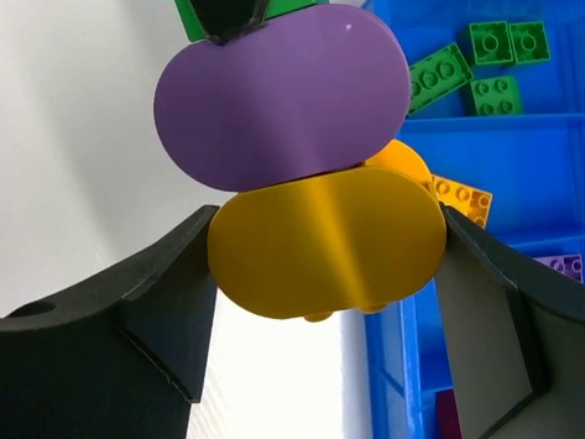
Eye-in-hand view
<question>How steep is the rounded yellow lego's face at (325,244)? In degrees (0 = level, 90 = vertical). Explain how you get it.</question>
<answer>Normal (right, down, forward): (-0.13, 0.38, -0.92)
Up: (0.15, 0.04, -0.99)
Result: 26°.</answer>
